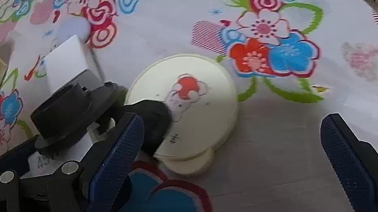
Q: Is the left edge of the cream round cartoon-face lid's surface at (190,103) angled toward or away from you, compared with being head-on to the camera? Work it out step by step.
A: Normal (right, down, forward): [-0.25, -0.44, -0.86]
Result: Away from me
